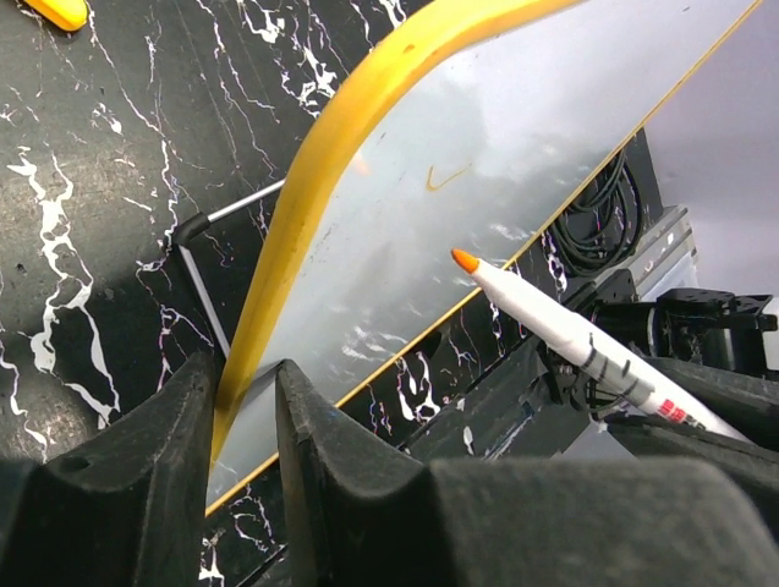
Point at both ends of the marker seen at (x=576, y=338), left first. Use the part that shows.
(x=450, y=252) and (x=739, y=450)
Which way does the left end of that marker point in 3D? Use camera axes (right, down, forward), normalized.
x=-0.76, y=-0.50, z=-0.41
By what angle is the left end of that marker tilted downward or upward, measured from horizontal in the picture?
Up by 34 deg
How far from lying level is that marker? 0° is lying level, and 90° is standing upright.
14 deg
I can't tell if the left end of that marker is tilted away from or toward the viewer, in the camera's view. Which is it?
Toward
